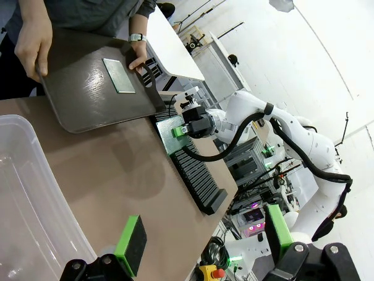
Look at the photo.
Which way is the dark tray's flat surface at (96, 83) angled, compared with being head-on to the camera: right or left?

Right

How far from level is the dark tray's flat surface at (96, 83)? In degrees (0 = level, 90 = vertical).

1°

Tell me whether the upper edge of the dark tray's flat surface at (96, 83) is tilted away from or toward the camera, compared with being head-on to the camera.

Away

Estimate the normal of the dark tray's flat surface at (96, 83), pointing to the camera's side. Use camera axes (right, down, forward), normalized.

(0.78, -0.43, -0.45)

